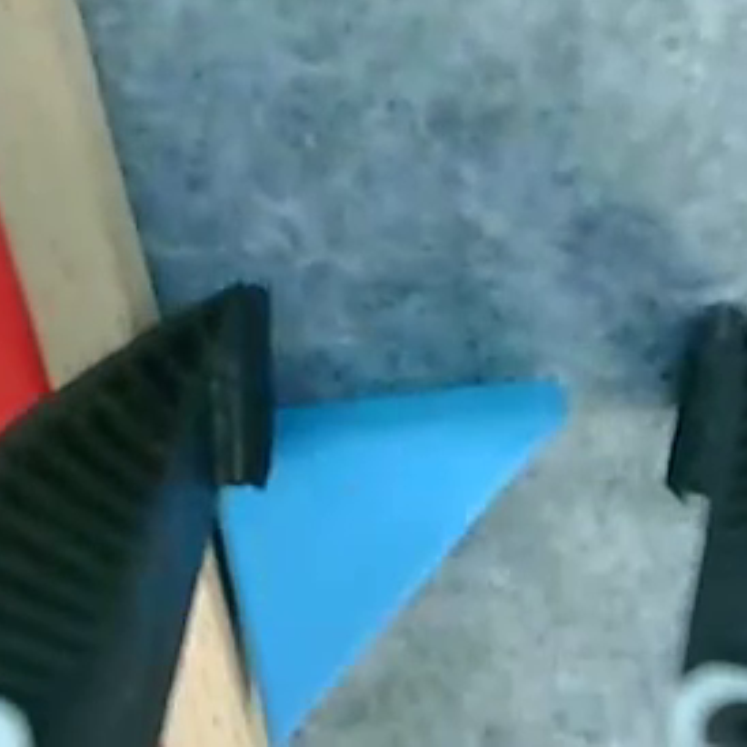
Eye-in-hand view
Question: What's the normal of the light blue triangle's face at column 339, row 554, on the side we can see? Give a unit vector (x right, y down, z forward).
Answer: x=-0.02, y=0.42, z=-0.91

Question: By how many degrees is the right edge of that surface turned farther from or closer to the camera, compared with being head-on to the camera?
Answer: 3° closer.

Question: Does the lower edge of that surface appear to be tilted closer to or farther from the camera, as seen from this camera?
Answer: Farther.

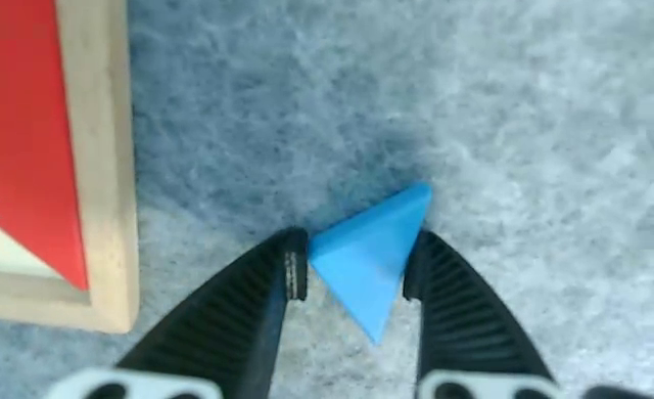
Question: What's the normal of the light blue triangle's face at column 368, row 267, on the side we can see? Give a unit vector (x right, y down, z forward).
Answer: x=0.07, y=0.52, z=-0.85

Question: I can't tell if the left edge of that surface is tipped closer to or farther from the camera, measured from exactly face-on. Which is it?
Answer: Closer.

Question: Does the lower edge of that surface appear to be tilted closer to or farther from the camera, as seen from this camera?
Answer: Farther.

